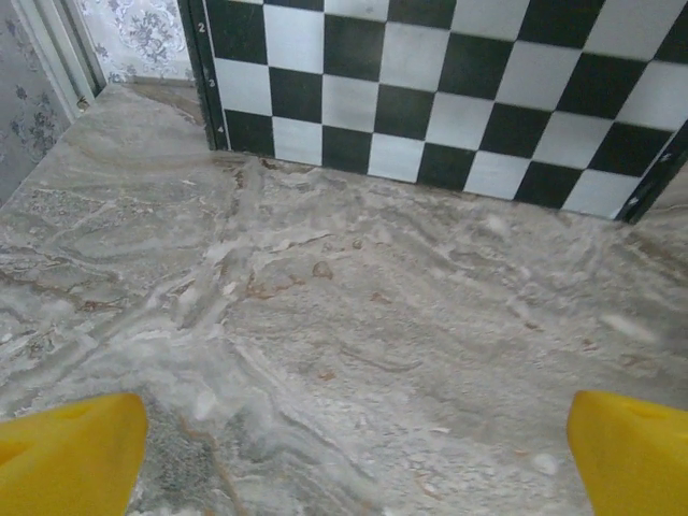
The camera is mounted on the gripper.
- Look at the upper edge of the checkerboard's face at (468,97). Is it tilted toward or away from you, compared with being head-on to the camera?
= Toward
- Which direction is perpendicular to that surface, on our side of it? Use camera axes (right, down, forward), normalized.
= x=-0.20, y=0.75, z=-0.63
